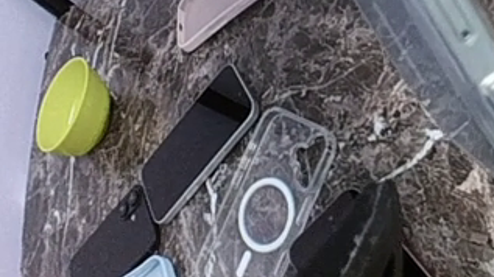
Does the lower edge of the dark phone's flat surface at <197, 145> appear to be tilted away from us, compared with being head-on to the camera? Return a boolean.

False

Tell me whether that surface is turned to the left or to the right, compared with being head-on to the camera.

Left.

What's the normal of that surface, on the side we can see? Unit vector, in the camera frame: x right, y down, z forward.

(-0.71, -0.31, -0.63)

